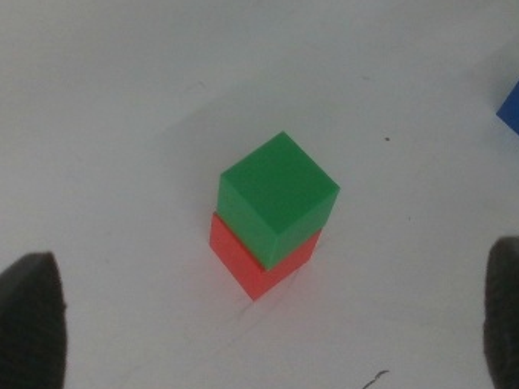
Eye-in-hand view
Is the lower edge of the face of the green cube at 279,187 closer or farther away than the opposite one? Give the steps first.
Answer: Normal (right, down, forward): [0.08, -0.46, -0.89]
Result: Closer.
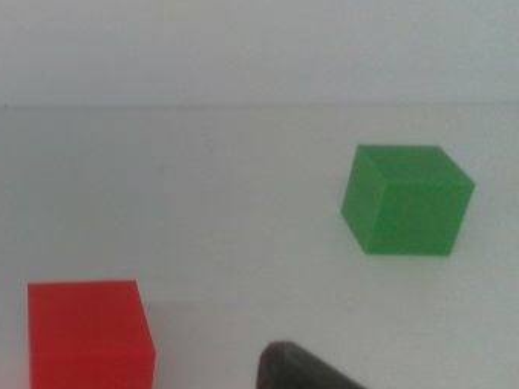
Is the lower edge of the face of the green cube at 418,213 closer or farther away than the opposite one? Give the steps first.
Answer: Normal (right, down, forward): [0.19, 0.47, -0.86]
Result: Farther away.
